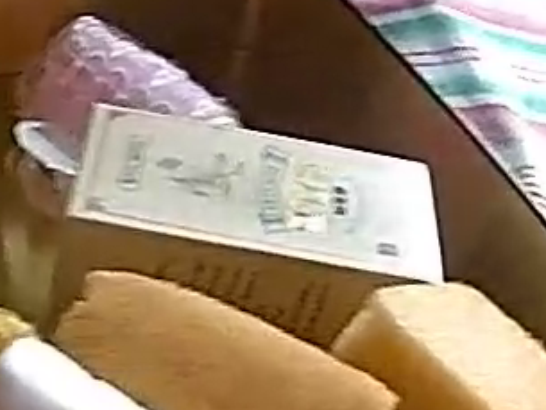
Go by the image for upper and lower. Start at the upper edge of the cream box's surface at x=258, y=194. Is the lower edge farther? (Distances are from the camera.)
No
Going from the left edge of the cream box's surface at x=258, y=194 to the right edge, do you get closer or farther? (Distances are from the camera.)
Farther
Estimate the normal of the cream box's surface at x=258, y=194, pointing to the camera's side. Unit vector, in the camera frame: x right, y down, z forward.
(0.22, -0.76, -0.62)
